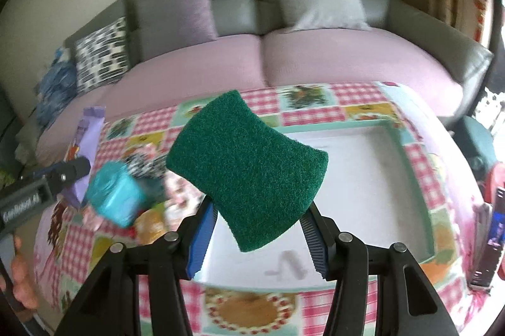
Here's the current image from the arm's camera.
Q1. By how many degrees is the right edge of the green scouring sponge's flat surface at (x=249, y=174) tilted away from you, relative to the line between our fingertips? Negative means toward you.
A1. -12

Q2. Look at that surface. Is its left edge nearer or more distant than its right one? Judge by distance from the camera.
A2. more distant

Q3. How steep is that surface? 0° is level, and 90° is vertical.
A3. 18°

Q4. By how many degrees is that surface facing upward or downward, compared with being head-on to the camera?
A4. 14° upward

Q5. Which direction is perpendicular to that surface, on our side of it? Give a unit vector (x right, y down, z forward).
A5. x=-0.22, y=-0.26, z=-0.94

